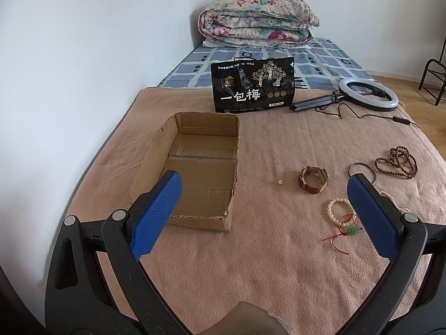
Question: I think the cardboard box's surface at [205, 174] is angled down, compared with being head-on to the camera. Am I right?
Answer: No

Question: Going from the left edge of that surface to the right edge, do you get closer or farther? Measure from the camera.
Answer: Closer

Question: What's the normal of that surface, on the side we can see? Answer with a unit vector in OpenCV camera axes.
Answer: (-0.09, -0.65, -0.75)

